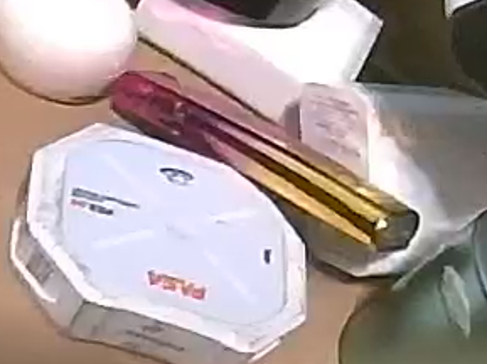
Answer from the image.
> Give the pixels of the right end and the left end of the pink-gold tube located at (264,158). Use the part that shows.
(411,242) and (111,87)
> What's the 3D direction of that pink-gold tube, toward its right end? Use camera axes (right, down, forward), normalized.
[0.81, 0.40, -0.43]
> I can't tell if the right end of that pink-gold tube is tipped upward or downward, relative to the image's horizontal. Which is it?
Down.
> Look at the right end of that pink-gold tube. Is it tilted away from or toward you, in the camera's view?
Toward.
